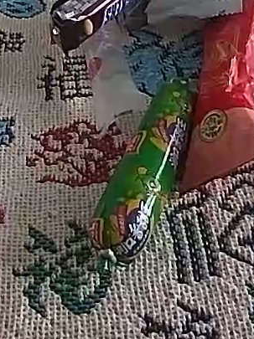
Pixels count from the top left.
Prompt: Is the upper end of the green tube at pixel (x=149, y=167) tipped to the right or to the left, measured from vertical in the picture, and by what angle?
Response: right by 22 degrees

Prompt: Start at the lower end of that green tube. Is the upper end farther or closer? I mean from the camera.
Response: farther

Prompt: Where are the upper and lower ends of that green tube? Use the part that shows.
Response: (x=185, y=75) and (x=110, y=258)

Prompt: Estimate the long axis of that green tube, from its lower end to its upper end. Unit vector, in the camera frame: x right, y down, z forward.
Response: x=0.32, y=-0.73, z=0.61

